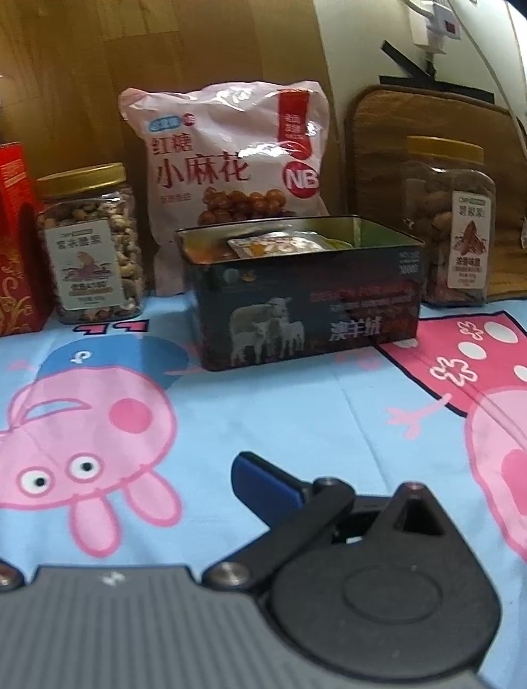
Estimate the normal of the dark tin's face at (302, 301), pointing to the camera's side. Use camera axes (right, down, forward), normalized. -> [0.30, 0.46, -0.84]
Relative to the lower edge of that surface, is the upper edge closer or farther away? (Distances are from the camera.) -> Closer.
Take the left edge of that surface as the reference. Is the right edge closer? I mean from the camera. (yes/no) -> No.
